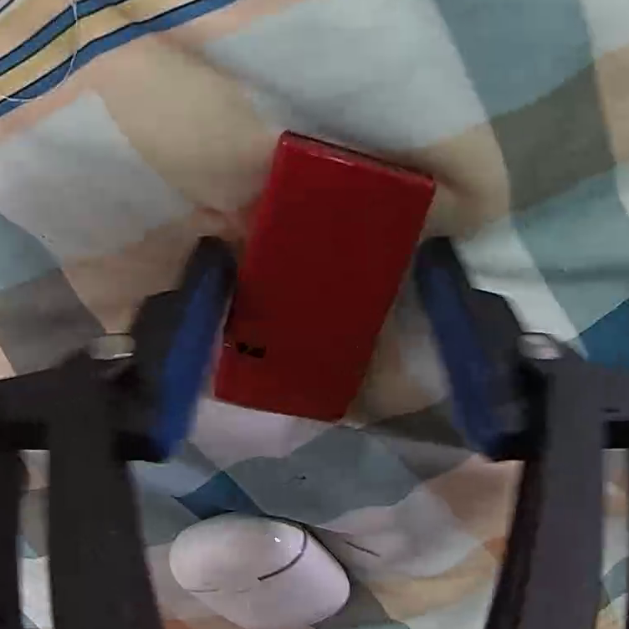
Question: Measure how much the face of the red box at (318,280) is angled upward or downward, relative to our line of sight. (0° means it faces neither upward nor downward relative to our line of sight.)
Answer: down by 28°

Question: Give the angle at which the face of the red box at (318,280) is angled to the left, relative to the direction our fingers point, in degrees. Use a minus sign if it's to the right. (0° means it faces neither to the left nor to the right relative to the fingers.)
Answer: 0

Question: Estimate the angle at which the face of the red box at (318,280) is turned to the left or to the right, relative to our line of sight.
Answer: 0°

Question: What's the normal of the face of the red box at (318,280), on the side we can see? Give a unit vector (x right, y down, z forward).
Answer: (0.00, 0.53, -0.85)

